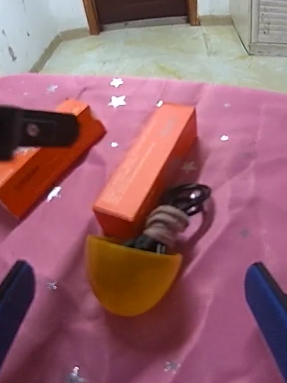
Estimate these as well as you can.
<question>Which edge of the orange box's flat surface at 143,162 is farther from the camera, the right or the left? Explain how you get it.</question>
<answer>Normal (right, down, forward): (-0.15, -0.62, -0.77)
Result: The left edge.</answer>
